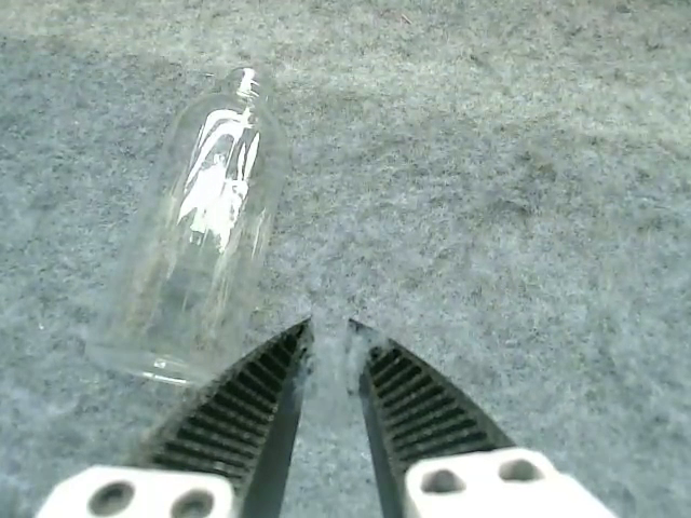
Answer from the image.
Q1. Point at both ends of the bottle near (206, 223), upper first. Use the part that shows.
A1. (253, 67) and (158, 380)

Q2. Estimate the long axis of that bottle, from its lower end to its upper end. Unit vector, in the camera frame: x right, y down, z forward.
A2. x=0.15, y=-0.91, z=0.40

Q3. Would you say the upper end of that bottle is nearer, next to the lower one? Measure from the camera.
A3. No.

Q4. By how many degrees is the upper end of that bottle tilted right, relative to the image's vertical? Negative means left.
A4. 17

